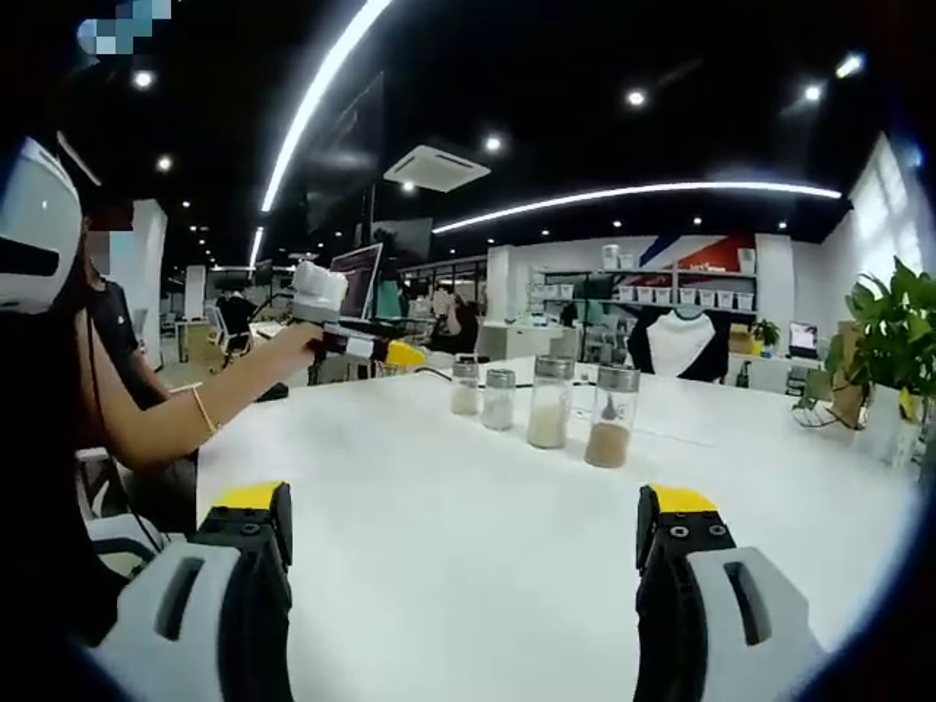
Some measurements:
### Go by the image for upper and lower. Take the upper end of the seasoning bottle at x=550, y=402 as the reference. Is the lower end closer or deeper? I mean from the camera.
deeper

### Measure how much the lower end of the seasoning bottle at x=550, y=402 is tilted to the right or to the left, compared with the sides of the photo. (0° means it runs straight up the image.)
5° to the left

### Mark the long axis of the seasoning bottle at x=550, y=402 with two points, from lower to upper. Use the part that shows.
x=546, y=447 and x=554, y=357

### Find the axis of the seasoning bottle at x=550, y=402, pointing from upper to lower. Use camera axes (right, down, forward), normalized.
x=-0.03, y=0.99, z=0.11

